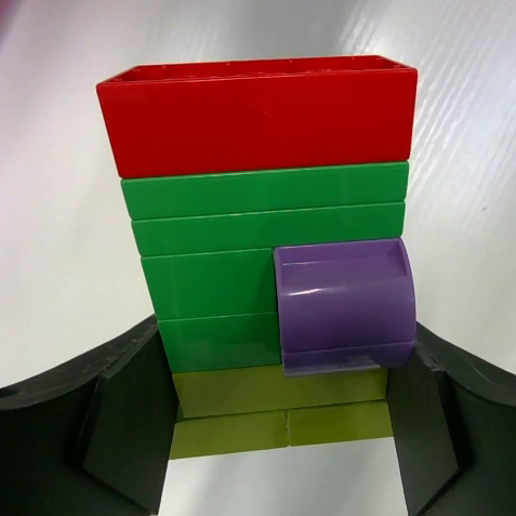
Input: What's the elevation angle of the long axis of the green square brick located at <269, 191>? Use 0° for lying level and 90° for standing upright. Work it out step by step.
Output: Ends: right <408, 181>; left <123, 203>
Axis, left to right (right, down, forward): x=1.00, y=-0.09, z=-0.04
Up: x=-0.13, y=0.16, z=-0.98
Result: 6 degrees
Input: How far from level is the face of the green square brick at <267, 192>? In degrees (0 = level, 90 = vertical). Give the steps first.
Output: Normal (right, down, forward): x=0.01, y=0.51, z=-0.86
Up: x=-0.13, y=0.16, z=-0.98
Result: 22 degrees
